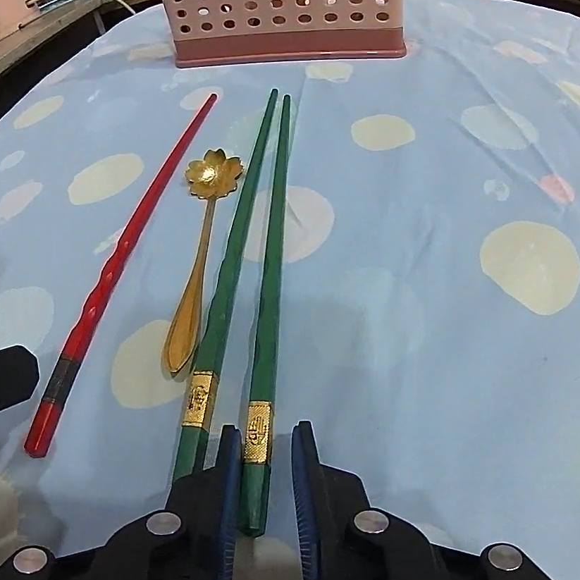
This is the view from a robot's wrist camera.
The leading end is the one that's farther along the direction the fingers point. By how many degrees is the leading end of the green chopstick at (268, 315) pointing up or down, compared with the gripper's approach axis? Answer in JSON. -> {"direction": "up", "degrees": 41}
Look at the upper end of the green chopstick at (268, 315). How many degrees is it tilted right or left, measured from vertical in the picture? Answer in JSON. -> {"direction": "right", "degrees": 5}
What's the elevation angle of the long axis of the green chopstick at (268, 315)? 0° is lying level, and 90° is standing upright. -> 2 degrees
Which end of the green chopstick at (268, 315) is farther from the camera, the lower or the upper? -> the upper end
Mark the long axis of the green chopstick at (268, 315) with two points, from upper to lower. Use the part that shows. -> (287, 94) and (249, 536)
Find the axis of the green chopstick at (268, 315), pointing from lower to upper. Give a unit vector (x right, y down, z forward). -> x=0.04, y=-0.77, z=0.64
